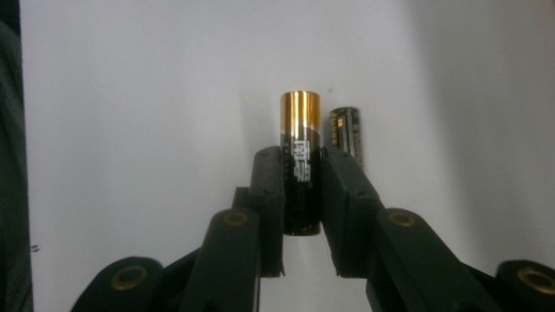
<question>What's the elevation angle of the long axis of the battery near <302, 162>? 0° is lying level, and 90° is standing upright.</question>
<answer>1°</answer>
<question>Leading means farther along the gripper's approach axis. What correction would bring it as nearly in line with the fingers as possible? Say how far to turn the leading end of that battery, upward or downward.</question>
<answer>Turn it downward by 64°</answer>
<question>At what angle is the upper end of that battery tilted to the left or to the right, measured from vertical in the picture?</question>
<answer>To the left by 2°</answer>
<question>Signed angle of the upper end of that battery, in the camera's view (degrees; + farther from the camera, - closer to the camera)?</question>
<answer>6</answer>
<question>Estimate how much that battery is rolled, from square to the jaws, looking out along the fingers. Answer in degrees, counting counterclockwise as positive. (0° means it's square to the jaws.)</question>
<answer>2</answer>
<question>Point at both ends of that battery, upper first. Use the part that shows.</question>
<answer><299, 90> and <305, 235></answer>
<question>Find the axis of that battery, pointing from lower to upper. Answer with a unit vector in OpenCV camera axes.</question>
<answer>[-0.03, -0.99, 0.12]</answer>
